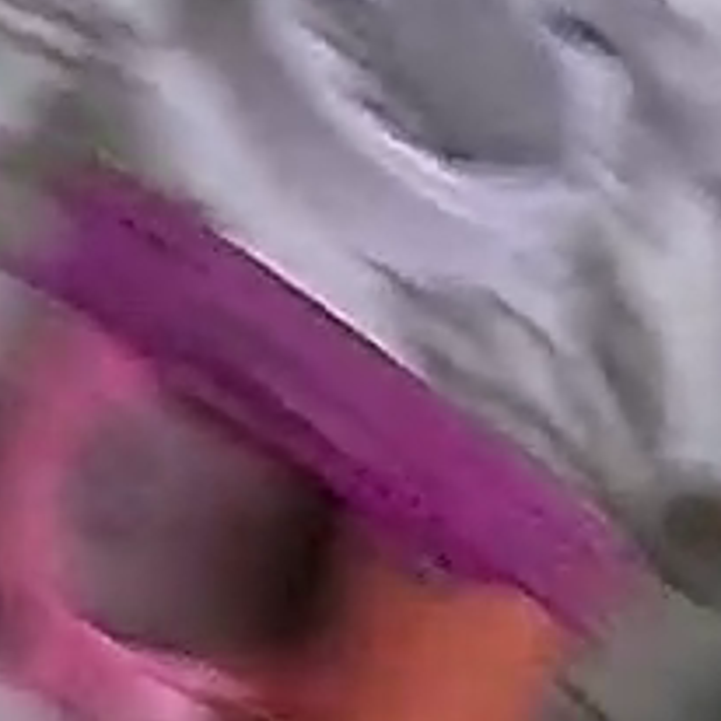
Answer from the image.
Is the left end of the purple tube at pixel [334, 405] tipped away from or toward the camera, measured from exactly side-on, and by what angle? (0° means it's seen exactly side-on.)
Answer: 9° toward the camera
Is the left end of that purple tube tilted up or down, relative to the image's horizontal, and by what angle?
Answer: 34° up
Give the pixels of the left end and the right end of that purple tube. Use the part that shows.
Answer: [49, 219] and [609, 602]
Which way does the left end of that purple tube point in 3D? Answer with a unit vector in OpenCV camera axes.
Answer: x=-0.83, y=-0.54, z=-0.15
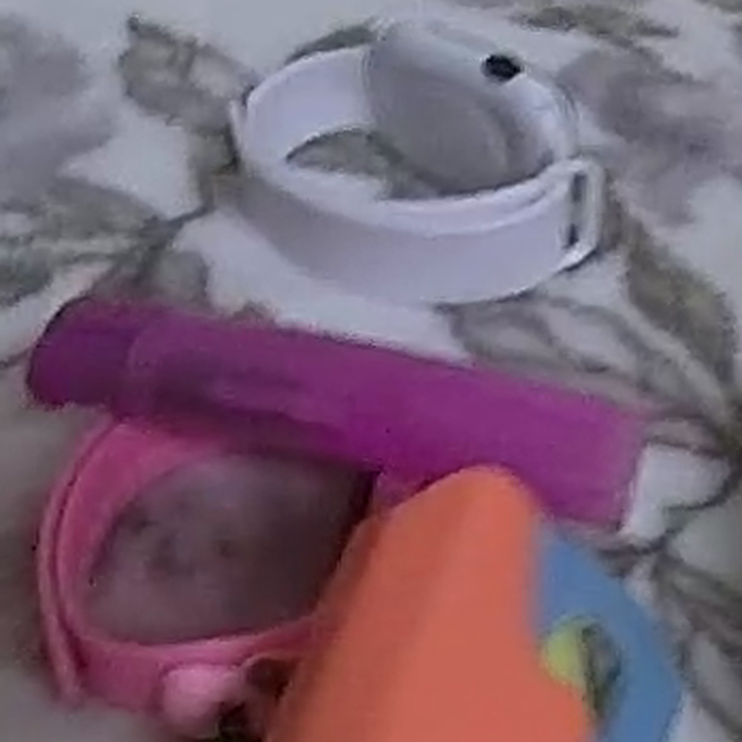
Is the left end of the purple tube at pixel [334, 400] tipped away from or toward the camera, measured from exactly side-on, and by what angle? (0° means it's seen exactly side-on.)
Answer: 15° away from the camera
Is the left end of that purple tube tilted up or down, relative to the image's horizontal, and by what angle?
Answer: 11° up
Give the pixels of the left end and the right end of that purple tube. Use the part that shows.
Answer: [28, 352] and [635, 471]
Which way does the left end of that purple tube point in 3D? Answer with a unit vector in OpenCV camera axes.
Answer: x=-0.96, y=-0.17, z=0.22
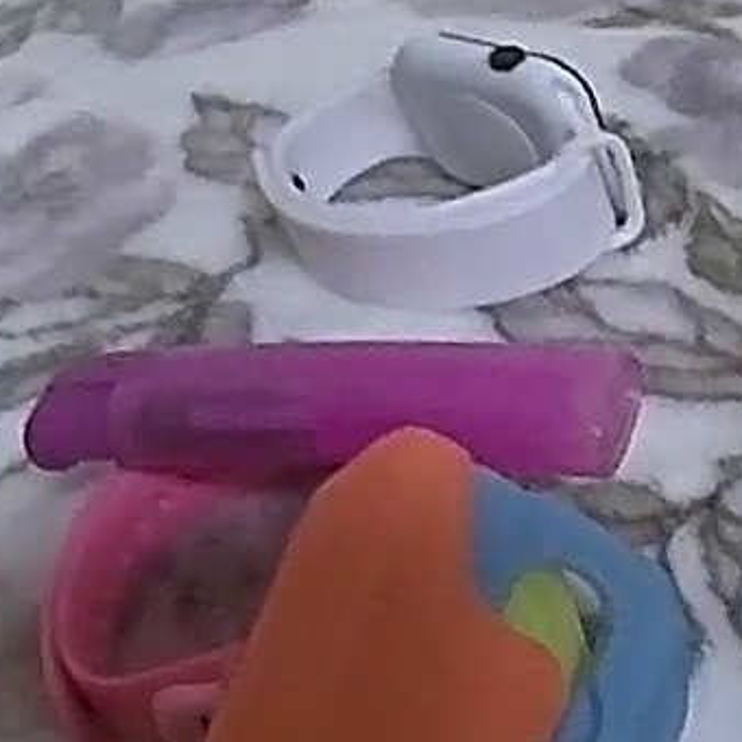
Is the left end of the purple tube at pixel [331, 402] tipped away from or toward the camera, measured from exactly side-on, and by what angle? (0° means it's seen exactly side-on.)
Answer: 28° away from the camera
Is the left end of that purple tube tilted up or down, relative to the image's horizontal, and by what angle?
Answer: 2° down
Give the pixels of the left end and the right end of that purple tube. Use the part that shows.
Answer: [23, 428] and [640, 405]
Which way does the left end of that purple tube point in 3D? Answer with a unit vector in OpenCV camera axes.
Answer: x=-0.90, y=0.04, z=0.43
